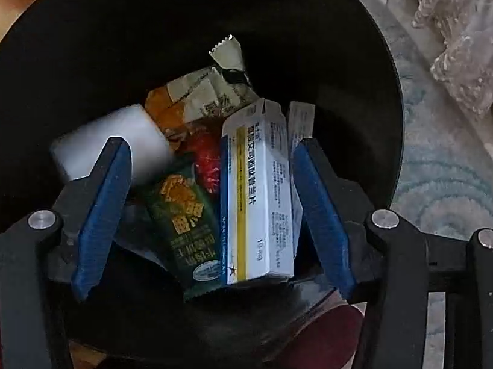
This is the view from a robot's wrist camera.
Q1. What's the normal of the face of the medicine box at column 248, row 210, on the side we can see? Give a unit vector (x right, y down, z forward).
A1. x=-0.71, y=-0.29, z=-0.64

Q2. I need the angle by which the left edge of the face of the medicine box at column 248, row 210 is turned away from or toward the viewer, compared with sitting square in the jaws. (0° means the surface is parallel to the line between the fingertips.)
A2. Away by 51 degrees

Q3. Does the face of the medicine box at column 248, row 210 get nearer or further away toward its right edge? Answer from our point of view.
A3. Nearer

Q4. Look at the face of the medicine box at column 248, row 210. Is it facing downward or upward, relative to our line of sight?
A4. Up

